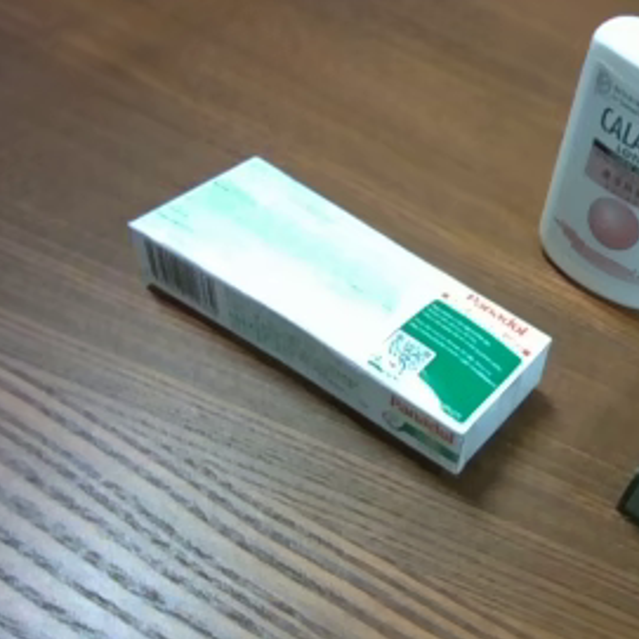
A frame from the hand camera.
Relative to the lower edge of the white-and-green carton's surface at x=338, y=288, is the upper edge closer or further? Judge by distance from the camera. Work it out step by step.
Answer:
Normal (right, down, forward): (-0.02, -0.68, -0.74)
Result: Further.
